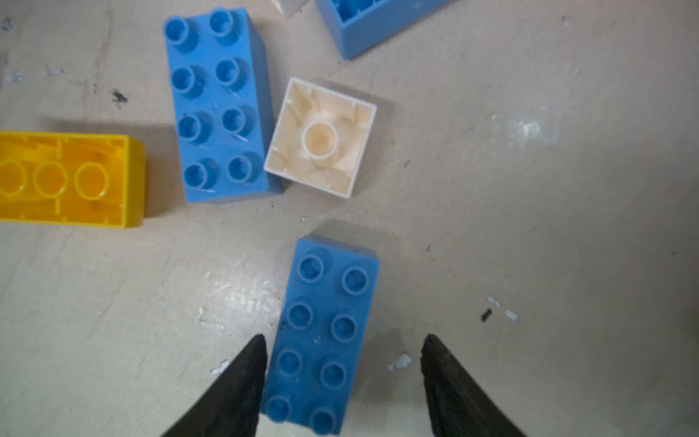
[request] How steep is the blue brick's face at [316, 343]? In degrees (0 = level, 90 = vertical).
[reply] 5°.
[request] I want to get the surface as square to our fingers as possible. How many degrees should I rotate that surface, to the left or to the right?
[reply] Turn it right by 1°.
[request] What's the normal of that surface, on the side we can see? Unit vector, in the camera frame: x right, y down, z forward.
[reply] x=0.01, y=-0.06, z=-1.00
